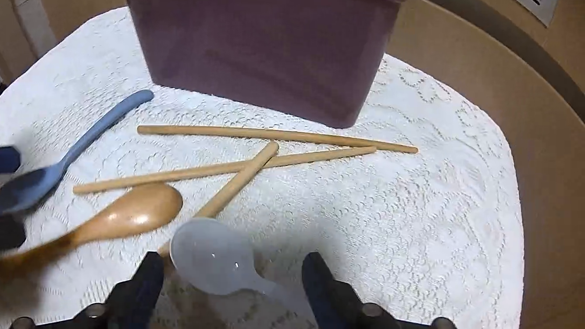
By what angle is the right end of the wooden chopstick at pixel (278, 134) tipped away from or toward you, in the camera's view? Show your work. Ends: right (418, 150); left (137, 129)
Axis, left to right (right, down, forward): [0.99, 0.07, 0.14]
Result: away from me by 6 degrees
